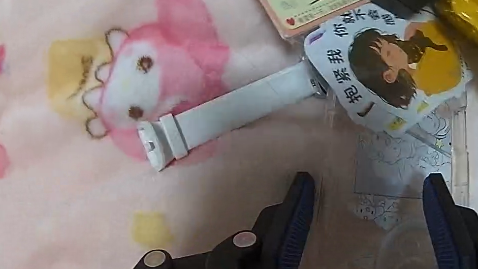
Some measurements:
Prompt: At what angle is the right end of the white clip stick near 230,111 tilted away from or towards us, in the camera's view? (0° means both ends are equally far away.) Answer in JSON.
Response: {"direction": "towards", "degrees": 3}

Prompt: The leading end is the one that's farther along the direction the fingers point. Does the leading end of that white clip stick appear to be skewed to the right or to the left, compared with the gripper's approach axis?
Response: right

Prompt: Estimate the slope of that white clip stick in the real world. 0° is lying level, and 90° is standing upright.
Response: 2 degrees

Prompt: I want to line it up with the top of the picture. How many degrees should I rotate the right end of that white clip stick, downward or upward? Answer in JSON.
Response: {"turn": "down", "degrees": 25}

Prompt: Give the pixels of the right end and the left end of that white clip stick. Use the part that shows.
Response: 318,73 and 145,152

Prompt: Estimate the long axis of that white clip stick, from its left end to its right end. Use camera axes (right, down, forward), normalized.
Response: x=0.91, y=-0.42, z=-0.05

